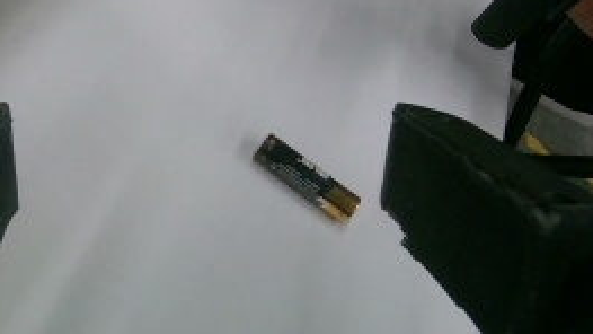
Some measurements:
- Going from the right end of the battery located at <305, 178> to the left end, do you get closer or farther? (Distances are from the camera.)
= Closer
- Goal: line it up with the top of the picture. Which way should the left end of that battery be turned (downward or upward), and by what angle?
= Turn it 36° down
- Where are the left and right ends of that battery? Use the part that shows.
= <261, 146> and <353, 213>
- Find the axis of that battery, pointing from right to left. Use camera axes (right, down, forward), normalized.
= [-0.80, -0.59, -0.14]
